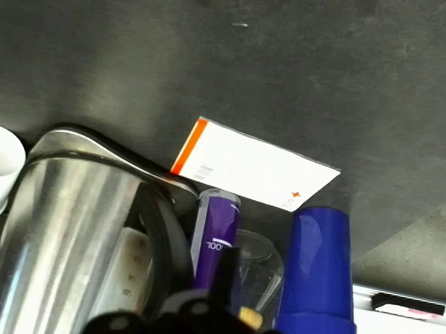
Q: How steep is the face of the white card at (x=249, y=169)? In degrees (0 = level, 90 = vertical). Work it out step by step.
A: Normal (right, down, forward): [-0.15, 0.82, -0.56]
Up: [-0.16, 0.82, -0.54]
Result: 1°.
